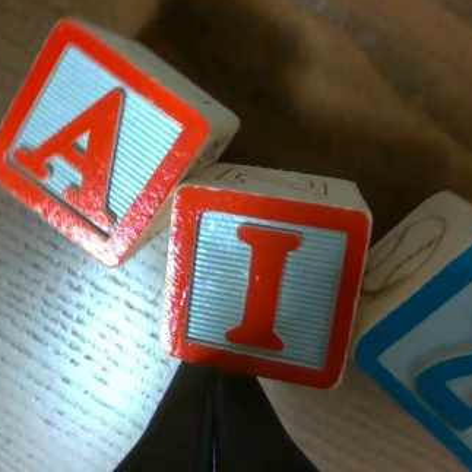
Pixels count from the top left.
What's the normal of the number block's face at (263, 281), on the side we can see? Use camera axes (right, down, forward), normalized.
(-0.16, 0.25, -0.96)
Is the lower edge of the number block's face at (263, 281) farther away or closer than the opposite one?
Farther away.
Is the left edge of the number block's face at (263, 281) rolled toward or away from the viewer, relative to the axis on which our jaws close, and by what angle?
Away by 12°.
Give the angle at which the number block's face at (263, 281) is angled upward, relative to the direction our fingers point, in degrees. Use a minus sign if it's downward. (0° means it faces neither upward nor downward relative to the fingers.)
13
